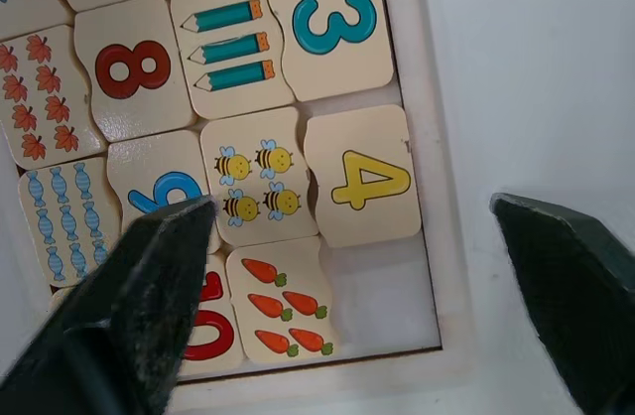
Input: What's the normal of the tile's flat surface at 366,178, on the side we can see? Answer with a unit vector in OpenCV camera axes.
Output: x=-0.05, y=0.21, z=-0.98
